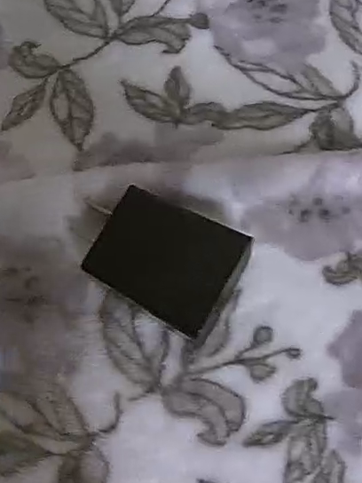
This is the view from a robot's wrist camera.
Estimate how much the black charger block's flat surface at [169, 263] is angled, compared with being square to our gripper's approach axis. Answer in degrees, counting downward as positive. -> -40
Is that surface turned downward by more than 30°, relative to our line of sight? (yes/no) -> No.
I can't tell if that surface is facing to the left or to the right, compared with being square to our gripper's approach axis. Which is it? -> To the left.
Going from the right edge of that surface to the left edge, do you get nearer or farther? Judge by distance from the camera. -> Farther.
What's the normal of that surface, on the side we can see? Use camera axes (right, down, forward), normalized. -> [-0.14, -0.31, -0.94]
